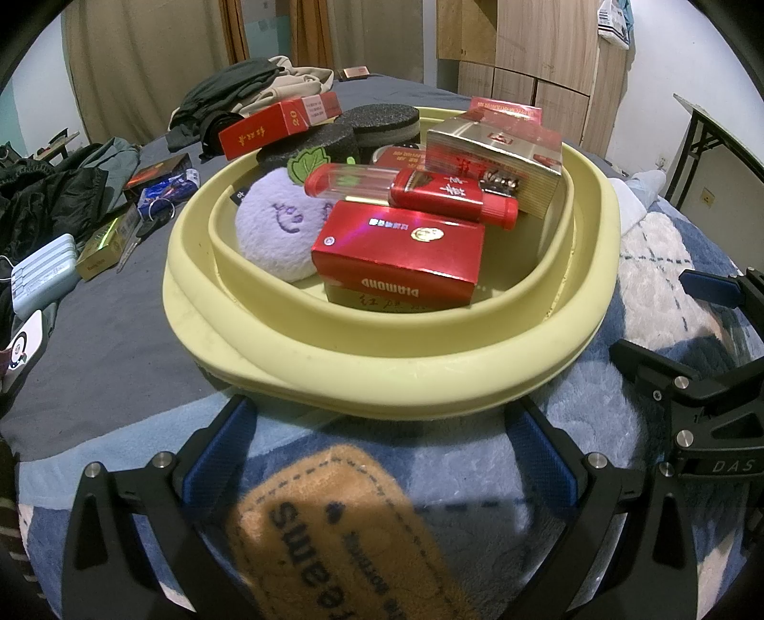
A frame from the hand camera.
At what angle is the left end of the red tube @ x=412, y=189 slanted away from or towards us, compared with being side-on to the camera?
19° away

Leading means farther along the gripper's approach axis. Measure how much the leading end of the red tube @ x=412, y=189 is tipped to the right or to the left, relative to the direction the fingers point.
68° left

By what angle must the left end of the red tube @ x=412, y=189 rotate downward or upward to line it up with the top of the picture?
Turn it 10° down

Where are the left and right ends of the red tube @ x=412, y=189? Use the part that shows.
x=305, y=177 and x=517, y=214

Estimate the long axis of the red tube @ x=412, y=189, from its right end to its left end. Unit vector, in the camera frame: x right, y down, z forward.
x=-0.92, y=-0.28, z=0.29

